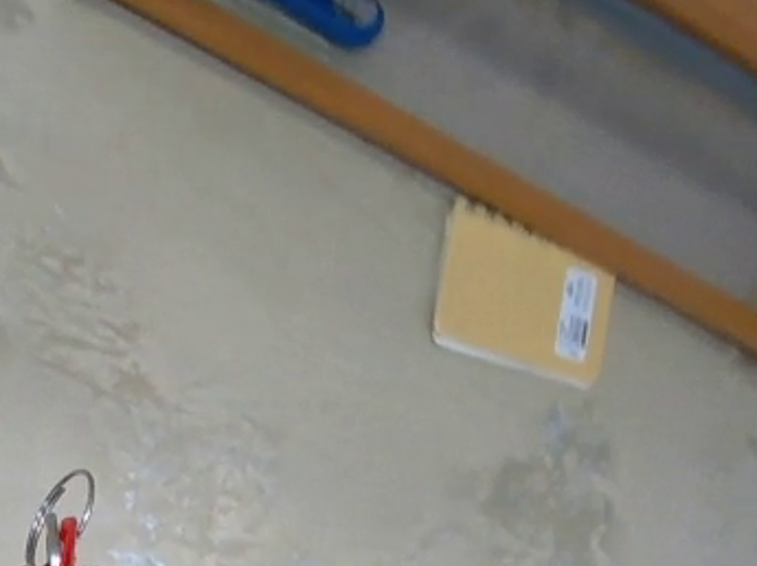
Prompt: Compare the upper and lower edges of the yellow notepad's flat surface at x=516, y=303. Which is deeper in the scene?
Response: the upper edge

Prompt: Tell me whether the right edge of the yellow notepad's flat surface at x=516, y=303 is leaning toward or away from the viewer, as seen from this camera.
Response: away from the viewer

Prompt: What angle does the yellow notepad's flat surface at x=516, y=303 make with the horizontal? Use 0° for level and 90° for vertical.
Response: 4°

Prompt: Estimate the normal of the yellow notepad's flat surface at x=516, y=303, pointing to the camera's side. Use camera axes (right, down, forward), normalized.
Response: (0.48, -0.28, -0.83)

